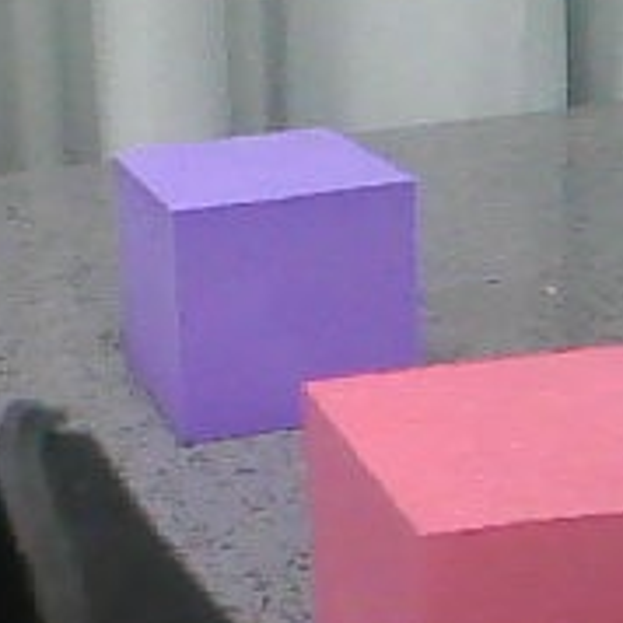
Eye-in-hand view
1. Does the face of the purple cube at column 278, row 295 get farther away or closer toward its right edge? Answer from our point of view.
farther away
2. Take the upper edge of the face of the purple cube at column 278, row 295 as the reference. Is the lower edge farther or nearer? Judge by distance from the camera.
farther
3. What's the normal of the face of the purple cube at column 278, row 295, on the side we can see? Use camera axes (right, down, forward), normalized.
x=0.32, y=0.32, z=-0.89
